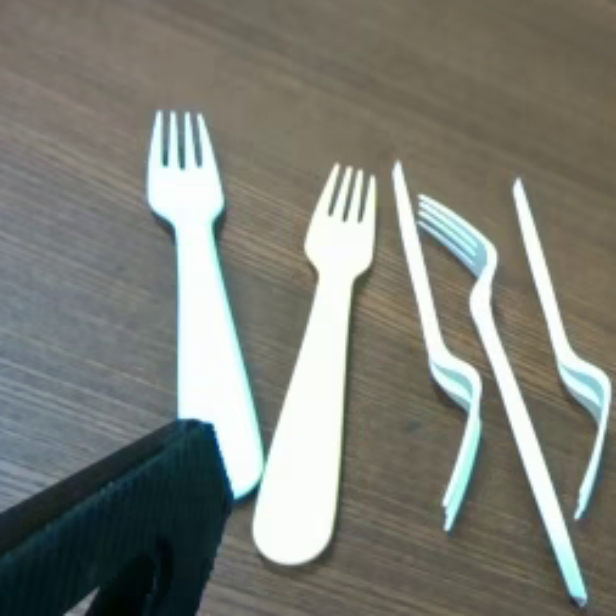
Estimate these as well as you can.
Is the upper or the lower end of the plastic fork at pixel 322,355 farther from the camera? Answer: Upper.
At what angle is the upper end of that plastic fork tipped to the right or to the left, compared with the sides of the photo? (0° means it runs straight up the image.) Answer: Right by 9 deg.
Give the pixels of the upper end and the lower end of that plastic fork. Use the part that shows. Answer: 351,168 and 291,563
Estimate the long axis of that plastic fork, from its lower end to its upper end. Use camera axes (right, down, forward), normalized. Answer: [0.11, -0.76, 0.64]
